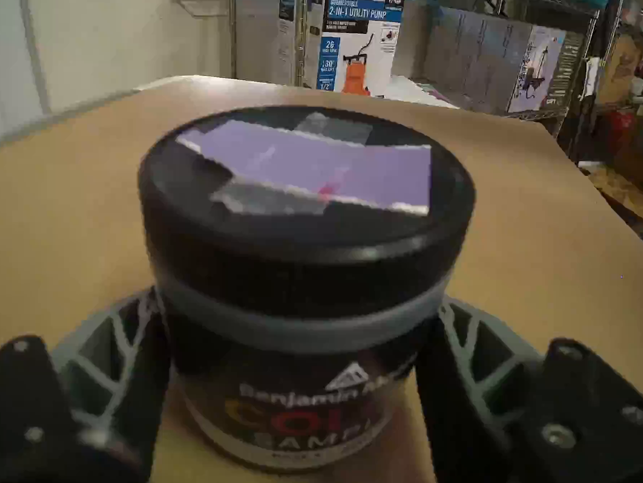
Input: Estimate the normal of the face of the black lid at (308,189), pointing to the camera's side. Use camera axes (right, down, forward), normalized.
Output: [0.11, -0.74, -0.66]
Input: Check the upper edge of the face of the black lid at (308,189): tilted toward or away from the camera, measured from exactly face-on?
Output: Away
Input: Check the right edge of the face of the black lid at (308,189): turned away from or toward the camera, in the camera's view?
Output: Away
